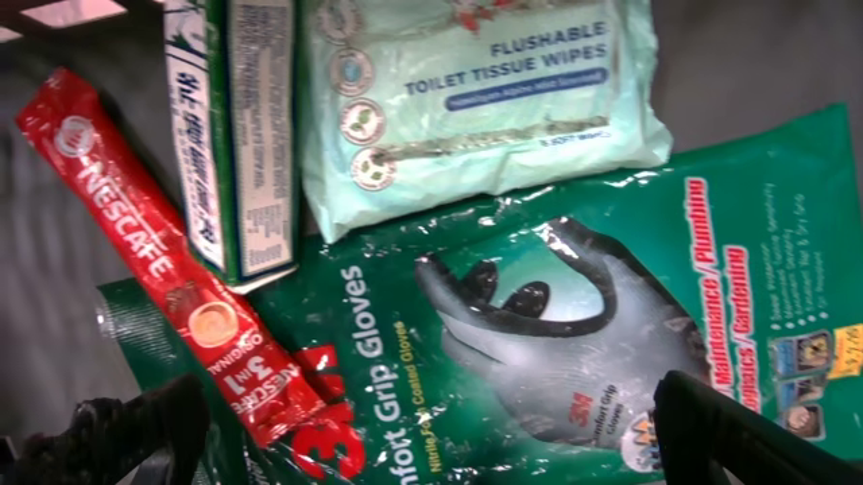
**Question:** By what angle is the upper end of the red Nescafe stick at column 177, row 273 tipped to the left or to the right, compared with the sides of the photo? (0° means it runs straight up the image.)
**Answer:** 37 deg to the left

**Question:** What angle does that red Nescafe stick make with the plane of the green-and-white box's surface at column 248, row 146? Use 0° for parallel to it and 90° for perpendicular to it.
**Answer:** 50 deg

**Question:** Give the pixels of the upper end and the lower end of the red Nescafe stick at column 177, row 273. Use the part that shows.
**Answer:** column 28, row 78 and column 296, row 429

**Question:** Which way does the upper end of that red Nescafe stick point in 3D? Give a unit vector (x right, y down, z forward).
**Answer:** [-0.59, -0.81, -0.05]

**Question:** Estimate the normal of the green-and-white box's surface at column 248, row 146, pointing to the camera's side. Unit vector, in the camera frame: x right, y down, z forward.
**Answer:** [0.68, 0.48, -0.55]

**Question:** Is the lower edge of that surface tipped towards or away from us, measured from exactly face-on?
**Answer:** away from us

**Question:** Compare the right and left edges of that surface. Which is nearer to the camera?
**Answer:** the left edge

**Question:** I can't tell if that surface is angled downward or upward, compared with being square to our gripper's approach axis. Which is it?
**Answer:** downward

